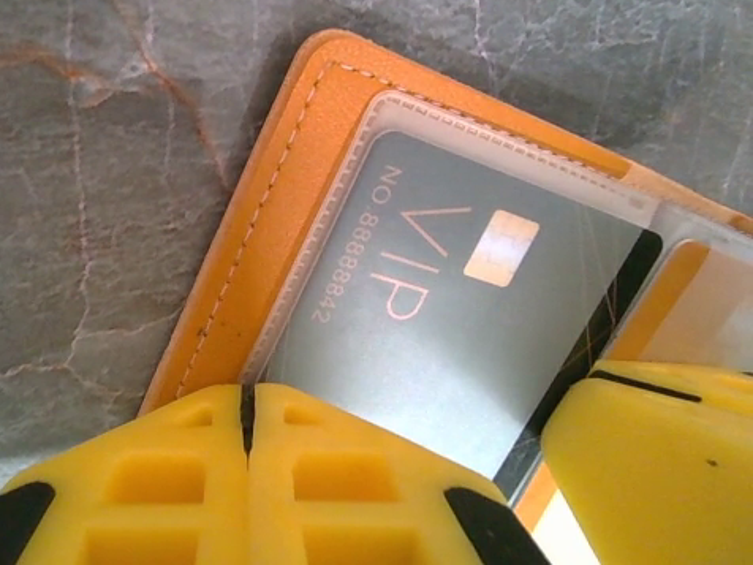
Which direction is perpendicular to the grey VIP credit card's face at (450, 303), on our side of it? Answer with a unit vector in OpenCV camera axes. [0.39, 0.45, -0.80]
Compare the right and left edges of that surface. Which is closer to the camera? the left edge
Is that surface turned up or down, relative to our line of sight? down
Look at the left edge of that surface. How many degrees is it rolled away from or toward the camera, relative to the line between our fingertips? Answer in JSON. {"direction": "toward", "degrees": 13}
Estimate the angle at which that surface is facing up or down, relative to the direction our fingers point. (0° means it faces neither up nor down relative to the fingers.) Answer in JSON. {"direction": "up", "degrees": 7}
